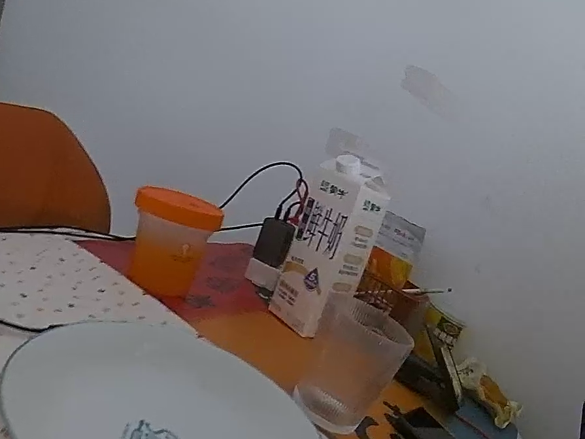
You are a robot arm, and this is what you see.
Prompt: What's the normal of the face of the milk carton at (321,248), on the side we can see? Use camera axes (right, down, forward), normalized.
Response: x=-0.64, y=-0.14, z=-0.75

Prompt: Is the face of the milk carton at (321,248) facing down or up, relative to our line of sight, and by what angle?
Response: 8° up

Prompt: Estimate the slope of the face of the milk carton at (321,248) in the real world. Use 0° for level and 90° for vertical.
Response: 90°

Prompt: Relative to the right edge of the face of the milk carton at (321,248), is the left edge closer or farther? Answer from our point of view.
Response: Farther

